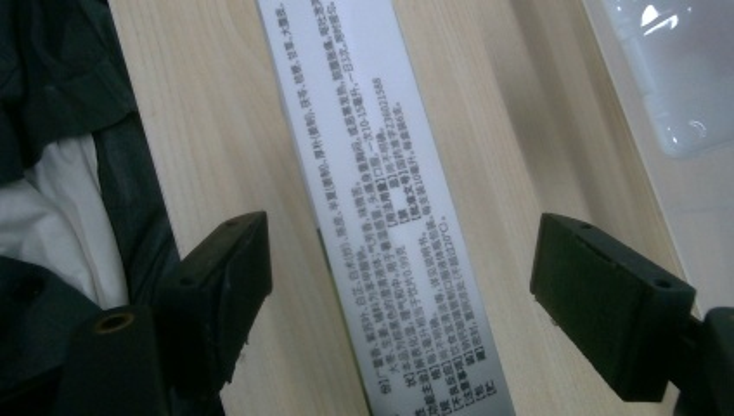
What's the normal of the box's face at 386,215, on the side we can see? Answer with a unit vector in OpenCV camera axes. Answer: (0.09, -0.06, -0.99)
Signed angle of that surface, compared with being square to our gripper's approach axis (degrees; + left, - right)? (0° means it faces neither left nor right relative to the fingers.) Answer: -5
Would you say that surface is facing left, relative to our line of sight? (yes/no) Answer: No
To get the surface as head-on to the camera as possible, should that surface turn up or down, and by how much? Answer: Turn it down by 2 degrees
